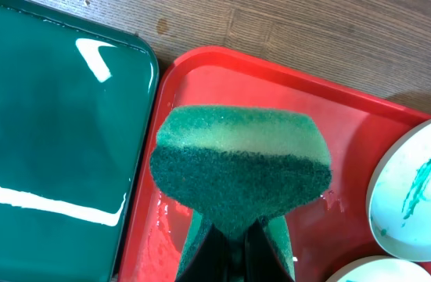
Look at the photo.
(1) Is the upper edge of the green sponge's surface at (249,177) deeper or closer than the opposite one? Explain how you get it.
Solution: Normal (right, down, forward): [-0.09, 0.24, -0.97]
Result: closer
